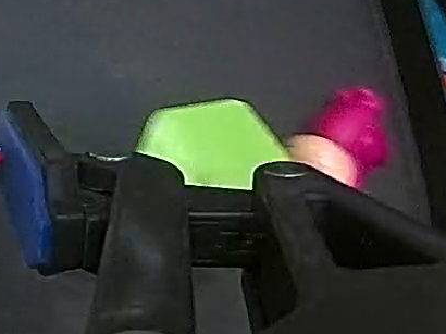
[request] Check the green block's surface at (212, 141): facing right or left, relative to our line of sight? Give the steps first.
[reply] Normal (right, down, forward): [0.28, -0.15, -0.95]
Result: right
